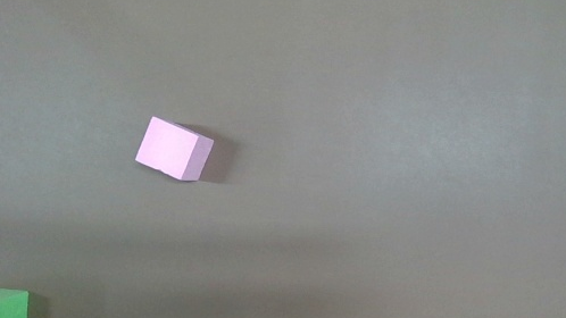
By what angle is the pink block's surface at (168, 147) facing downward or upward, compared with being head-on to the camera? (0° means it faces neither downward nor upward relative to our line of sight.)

Upward by 4°

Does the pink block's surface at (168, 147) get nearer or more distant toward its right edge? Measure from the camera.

Nearer

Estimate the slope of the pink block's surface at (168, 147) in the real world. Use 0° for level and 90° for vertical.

1°

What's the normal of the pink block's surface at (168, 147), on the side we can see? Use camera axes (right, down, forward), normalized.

[-0.21, -0.04, -0.98]

